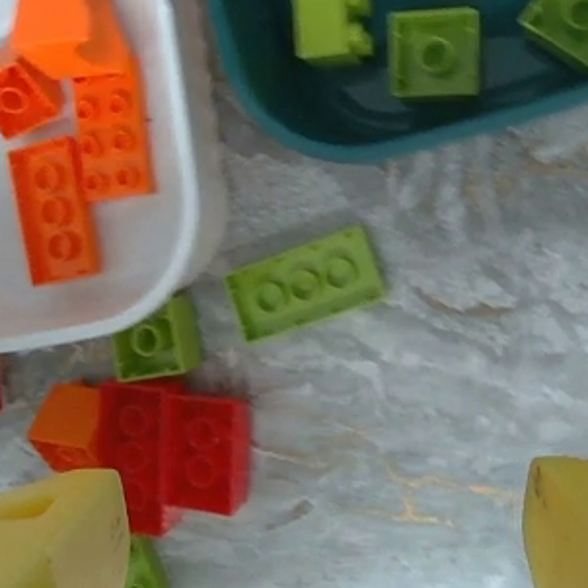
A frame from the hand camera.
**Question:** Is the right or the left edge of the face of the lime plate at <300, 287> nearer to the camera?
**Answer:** Right

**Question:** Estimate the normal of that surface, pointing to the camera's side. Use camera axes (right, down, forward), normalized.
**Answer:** [-0.31, 0.09, -0.95]

